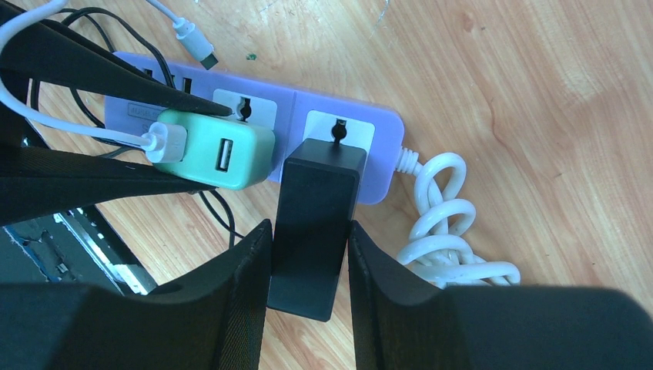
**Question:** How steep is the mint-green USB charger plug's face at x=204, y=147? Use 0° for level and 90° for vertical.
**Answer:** 12°

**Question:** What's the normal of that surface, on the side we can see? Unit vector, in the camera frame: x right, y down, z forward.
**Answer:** x=0.01, y=0.13, z=-0.99

